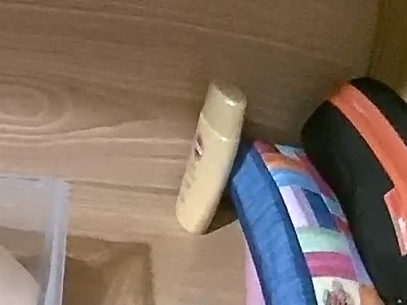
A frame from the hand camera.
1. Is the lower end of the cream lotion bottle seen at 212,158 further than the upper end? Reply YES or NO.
YES
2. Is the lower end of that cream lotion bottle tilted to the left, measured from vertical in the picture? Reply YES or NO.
YES
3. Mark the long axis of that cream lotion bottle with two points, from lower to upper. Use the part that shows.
186,229 and 232,86
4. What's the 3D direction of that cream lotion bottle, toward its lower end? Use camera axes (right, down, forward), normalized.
[-0.29, 0.83, 0.47]
